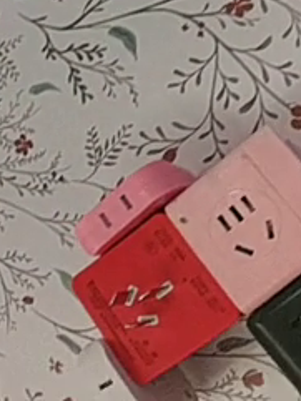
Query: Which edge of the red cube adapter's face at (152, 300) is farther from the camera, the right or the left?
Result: left
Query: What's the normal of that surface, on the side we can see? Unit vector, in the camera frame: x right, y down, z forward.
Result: [-0.37, -0.04, -0.93]
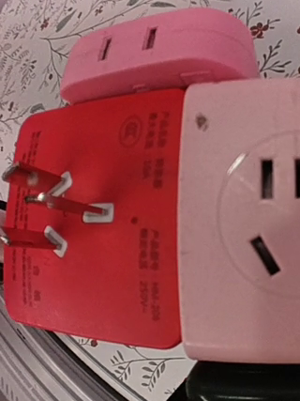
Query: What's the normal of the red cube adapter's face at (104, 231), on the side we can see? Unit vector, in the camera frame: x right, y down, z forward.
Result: [-0.45, -0.16, -0.88]
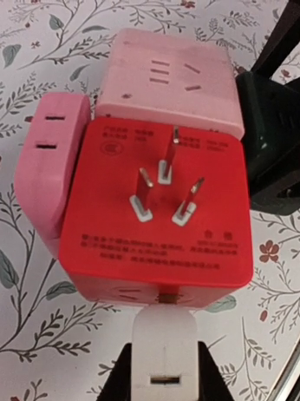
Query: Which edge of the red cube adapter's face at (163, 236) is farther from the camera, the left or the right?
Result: right
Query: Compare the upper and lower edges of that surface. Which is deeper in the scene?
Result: upper
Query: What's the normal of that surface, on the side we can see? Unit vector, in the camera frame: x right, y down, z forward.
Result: [0.14, -0.45, -0.88]
